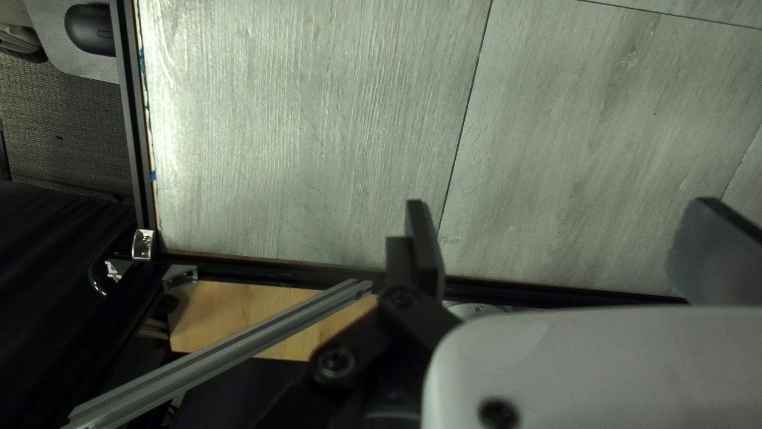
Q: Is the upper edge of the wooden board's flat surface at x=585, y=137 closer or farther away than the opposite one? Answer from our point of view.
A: closer
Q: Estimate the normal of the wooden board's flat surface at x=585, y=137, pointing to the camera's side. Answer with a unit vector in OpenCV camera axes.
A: x=0.04, y=0.46, z=-0.89
